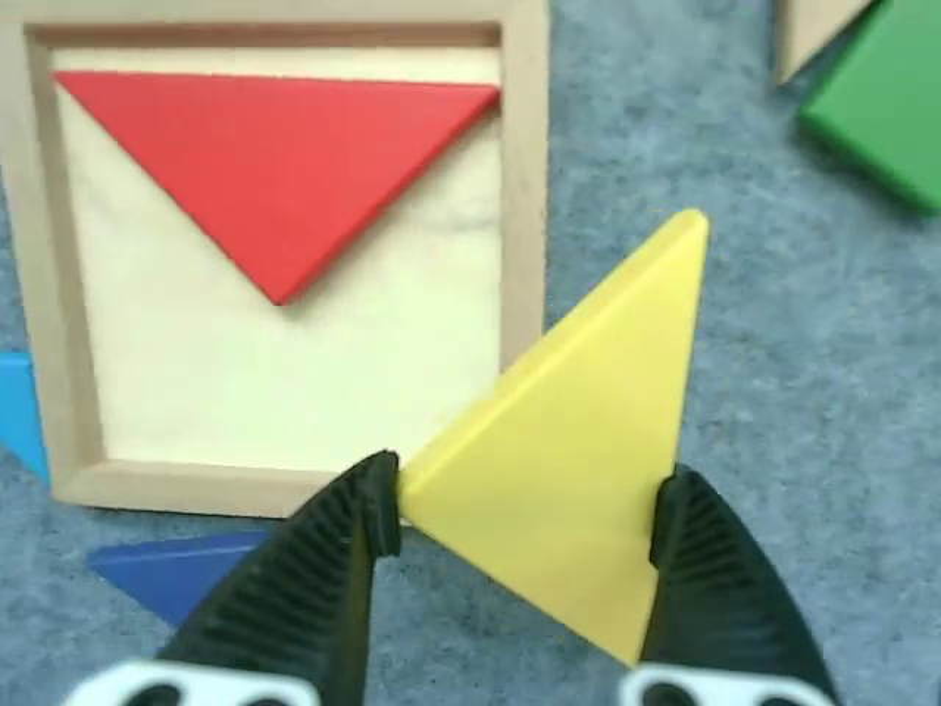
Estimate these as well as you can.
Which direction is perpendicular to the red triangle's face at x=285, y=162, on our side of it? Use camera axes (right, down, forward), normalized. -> x=-0.12, y=0.18, z=-0.98
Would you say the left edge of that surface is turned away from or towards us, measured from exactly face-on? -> away
